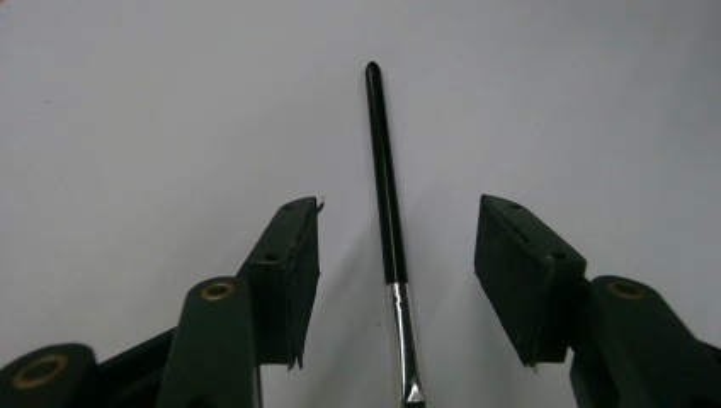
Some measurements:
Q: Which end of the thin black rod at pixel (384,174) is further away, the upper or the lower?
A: the upper end
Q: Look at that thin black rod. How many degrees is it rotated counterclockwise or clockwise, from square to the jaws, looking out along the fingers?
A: counterclockwise by 5 deg
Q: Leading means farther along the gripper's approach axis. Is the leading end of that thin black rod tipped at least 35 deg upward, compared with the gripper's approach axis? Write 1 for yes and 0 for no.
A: 1
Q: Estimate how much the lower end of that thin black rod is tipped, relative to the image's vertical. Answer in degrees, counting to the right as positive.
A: 6
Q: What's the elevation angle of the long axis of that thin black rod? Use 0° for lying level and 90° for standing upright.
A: 1 deg
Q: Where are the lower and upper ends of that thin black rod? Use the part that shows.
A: (396,282) and (371,61)
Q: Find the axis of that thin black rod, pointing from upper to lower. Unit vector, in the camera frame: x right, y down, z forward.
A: x=0.07, y=0.90, z=-0.44
